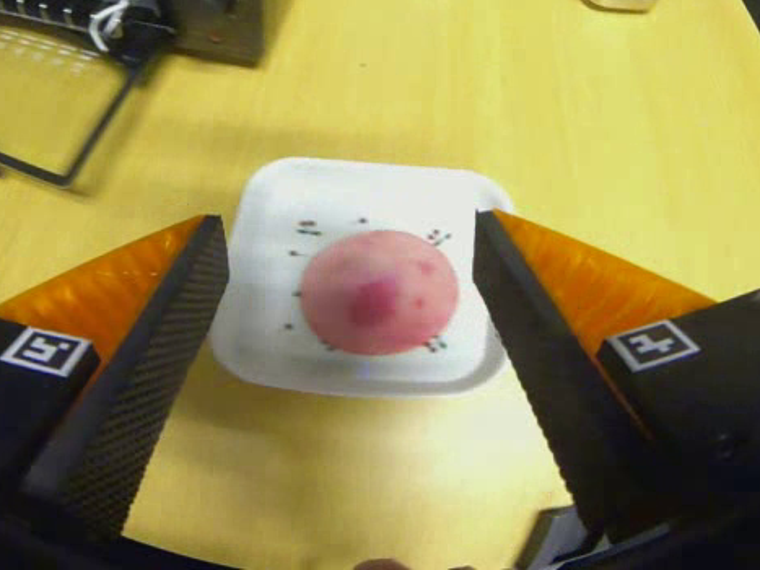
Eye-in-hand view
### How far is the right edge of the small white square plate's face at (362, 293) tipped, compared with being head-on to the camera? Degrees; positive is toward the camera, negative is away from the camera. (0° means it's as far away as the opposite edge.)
-2

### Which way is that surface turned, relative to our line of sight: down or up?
Up.

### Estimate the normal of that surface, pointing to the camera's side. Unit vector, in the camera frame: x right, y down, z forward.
[0.06, -0.18, -0.98]

